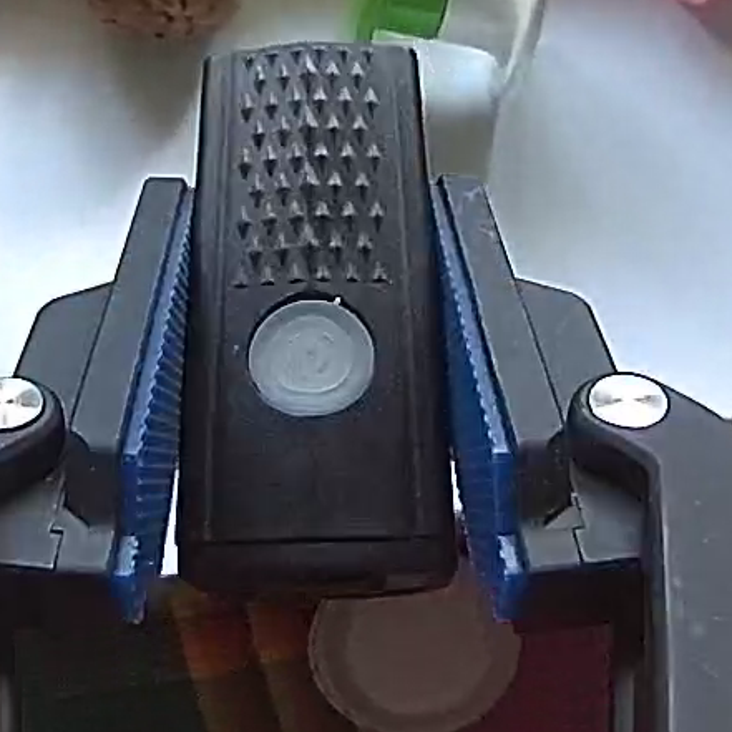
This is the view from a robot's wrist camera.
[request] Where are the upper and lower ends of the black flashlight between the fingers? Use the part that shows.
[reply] [298, 44] and [320, 595]
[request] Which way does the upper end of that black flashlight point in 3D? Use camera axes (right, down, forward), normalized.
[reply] x=-0.06, y=-0.96, z=0.29
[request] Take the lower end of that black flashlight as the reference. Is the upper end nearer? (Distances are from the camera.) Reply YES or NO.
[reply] NO
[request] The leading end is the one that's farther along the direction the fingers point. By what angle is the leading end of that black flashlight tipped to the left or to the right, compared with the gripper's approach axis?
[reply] Left by 2°
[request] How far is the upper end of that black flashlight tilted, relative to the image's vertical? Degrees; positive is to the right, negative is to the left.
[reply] -2
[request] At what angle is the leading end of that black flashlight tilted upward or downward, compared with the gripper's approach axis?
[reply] Up by 34°
